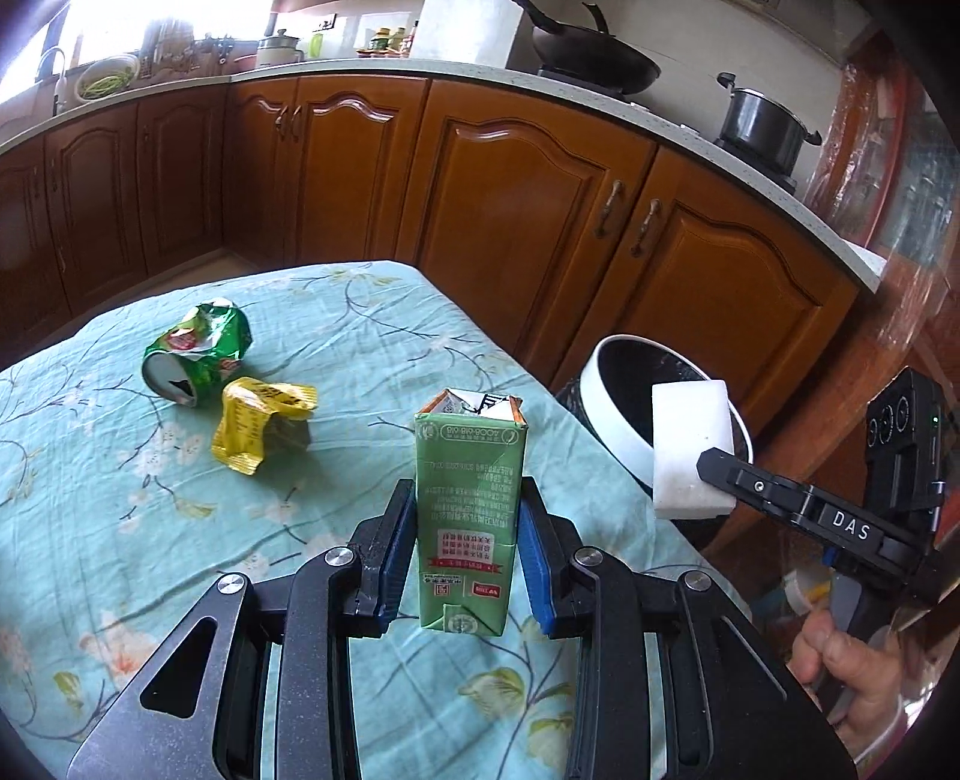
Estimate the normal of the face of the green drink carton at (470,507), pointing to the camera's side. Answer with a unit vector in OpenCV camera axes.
(-0.03, 0.18, -0.98)

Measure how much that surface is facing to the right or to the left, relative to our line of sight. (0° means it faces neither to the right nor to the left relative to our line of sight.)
3 degrees left

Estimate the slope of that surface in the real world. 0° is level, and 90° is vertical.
60 degrees

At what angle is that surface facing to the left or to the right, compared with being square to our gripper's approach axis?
5 degrees left

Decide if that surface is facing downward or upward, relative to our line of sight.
down

